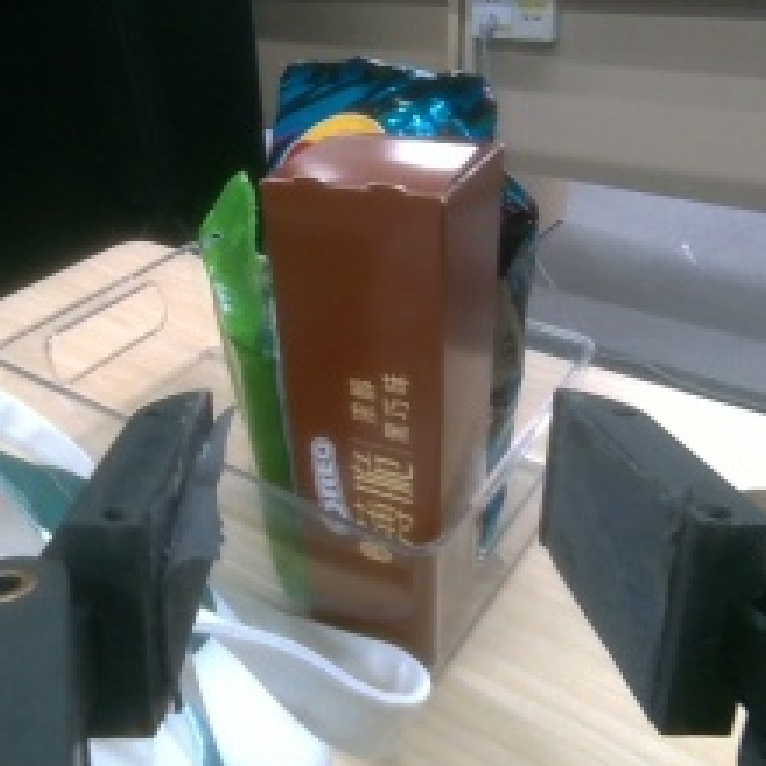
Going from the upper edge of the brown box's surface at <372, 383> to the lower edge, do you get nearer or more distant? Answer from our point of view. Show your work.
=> Normal (right, down, forward): [-0.39, 0.51, -0.77]
Result: More distant.
